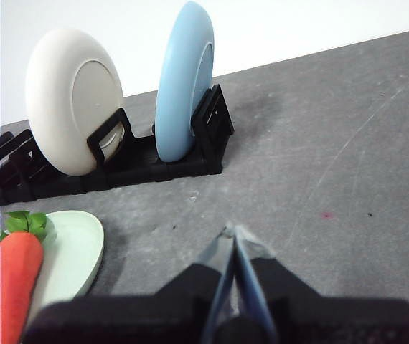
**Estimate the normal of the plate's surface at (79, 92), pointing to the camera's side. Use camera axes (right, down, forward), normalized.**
x=0.97, y=0.07, z=-0.23

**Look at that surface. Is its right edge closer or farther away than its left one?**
Farther away

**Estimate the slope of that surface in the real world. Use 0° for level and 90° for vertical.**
75 degrees

